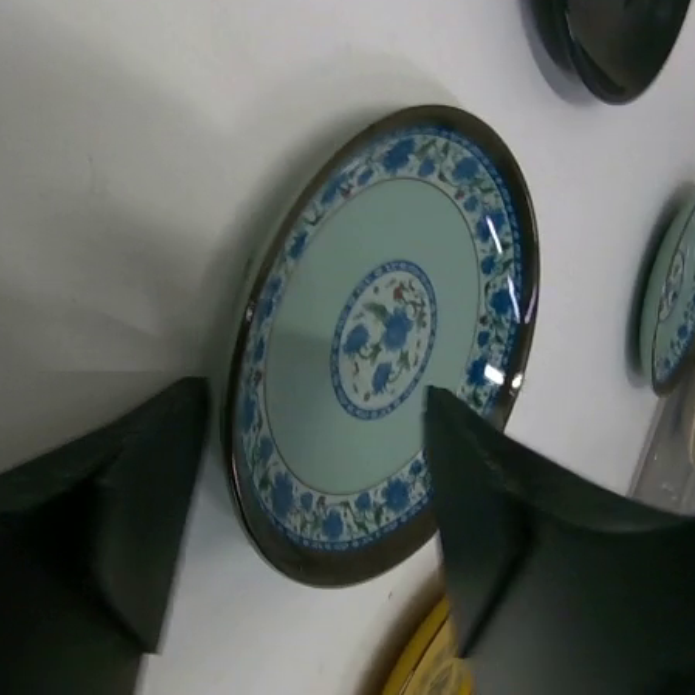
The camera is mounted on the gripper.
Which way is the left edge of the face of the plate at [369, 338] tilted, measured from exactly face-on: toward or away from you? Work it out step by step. Normal (right, down, forward): (0.74, 0.27, -0.62)
Result: Toward me
